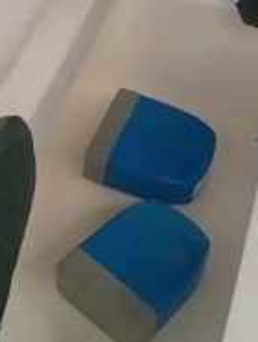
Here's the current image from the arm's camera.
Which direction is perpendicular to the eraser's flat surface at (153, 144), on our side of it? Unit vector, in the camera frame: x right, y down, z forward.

[0.00, -0.54, -0.84]

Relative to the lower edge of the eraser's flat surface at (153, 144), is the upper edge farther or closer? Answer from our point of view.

farther

